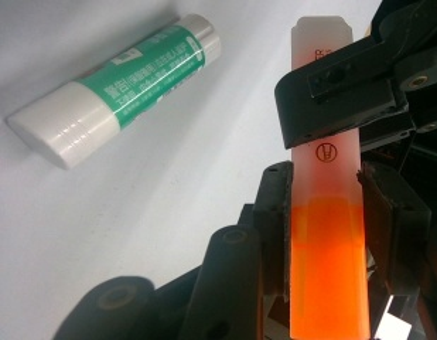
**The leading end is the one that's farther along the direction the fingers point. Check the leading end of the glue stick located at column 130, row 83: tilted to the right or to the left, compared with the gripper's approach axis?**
right

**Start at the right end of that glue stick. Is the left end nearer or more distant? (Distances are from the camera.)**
nearer

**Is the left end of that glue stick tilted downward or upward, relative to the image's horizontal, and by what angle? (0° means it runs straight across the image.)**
down by 35 degrees

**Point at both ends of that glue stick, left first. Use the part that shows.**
column 35, row 150 and column 212, row 26

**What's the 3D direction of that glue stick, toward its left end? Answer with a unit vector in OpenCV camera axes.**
[-0.59, 0.69, -0.42]

